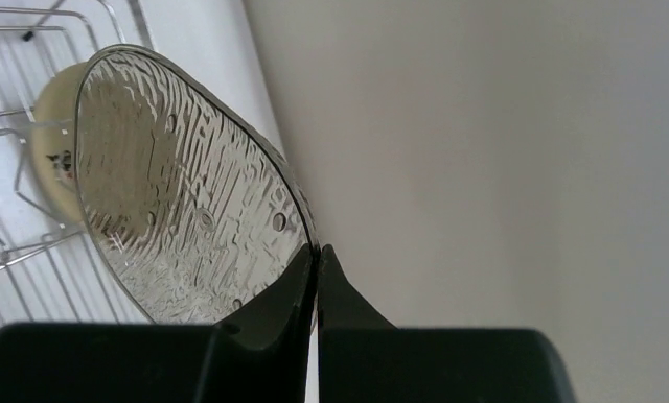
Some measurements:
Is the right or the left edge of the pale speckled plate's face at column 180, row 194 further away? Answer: left
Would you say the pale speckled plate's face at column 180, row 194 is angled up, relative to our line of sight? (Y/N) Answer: N
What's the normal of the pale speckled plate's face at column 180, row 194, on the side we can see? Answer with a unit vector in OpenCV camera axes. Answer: (-0.41, 0.22, -0.88)
